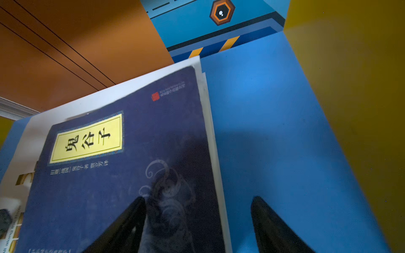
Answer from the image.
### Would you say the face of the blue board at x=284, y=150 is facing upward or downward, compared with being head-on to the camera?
Up

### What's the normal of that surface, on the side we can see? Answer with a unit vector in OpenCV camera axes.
x=-0.28, y=-0.36, z=-0.89

